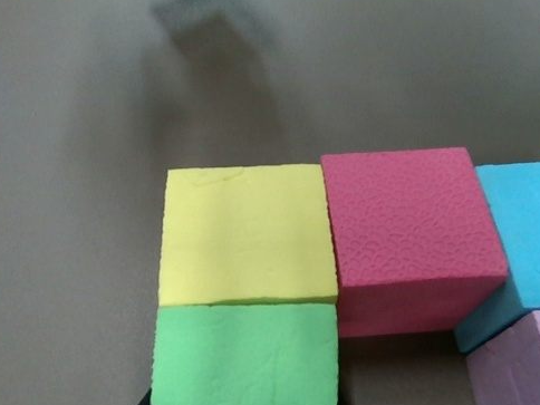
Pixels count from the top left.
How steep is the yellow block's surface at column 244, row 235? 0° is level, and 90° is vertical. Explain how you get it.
Normal (right, down, forward): (-0.01, -0.58, -0.81)
Up: (-0.02, -0.56, -0.83)
Result: 1 deg

